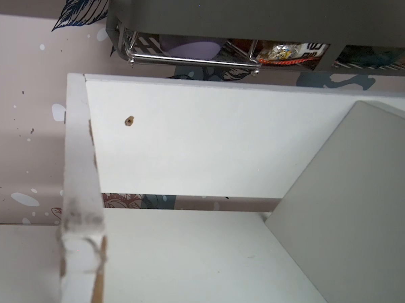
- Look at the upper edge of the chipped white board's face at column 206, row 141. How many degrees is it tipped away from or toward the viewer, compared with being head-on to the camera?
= 33° toward
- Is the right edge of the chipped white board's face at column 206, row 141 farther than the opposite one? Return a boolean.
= True
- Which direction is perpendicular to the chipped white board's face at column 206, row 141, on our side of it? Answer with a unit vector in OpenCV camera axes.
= x=0.42, y=0.52, z=-0.74
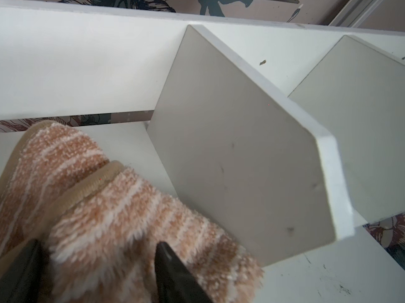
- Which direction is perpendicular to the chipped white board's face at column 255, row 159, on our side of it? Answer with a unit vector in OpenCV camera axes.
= x=-0.75, y=0.14, z=-0.65
